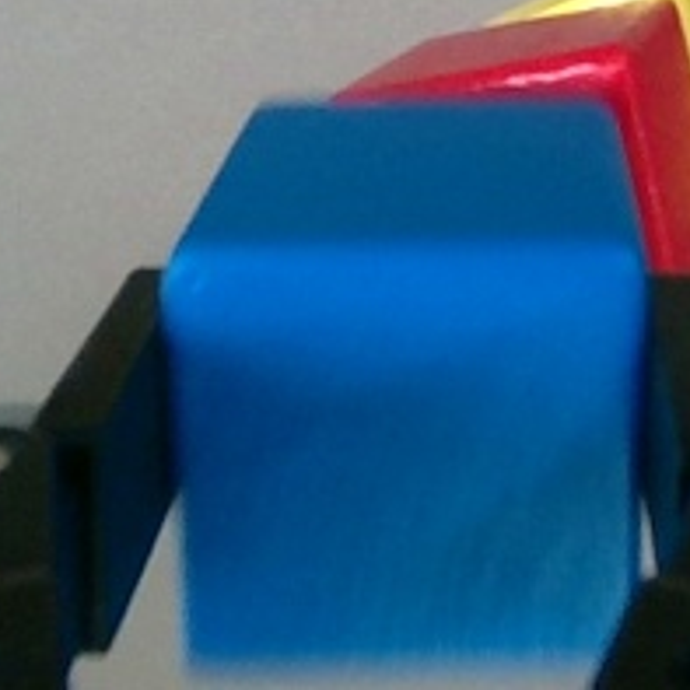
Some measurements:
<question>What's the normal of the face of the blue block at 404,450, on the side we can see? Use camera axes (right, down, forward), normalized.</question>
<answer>x=-0.11, y=0.40, z=-0.91</answer>
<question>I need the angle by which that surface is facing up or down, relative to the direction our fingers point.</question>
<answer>3° up.</answer>
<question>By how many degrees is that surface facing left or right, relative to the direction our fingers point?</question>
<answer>1° left.</answer>
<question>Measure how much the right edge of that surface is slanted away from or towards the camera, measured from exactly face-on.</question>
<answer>5° towards.</answer>
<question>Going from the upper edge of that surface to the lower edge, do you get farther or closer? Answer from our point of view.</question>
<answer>Farther.</answer>
